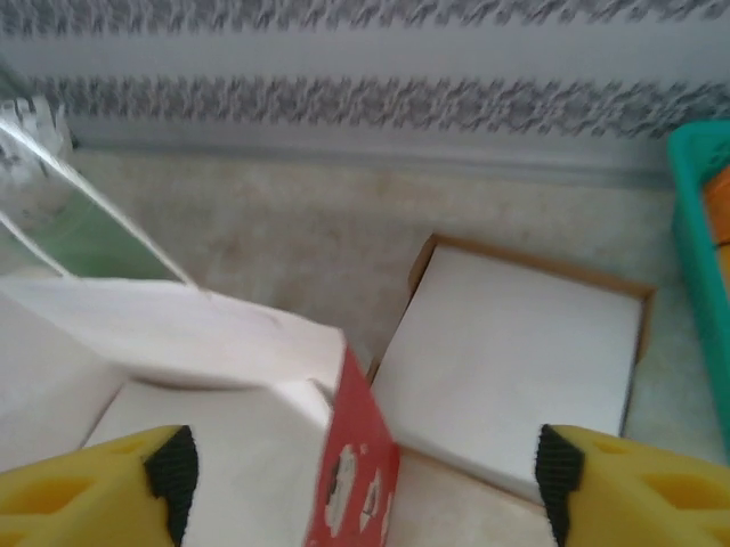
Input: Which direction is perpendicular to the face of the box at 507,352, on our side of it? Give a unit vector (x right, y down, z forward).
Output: [-0.21, -0.55, -0.81]
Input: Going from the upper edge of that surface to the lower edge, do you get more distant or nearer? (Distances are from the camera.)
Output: Nearer.
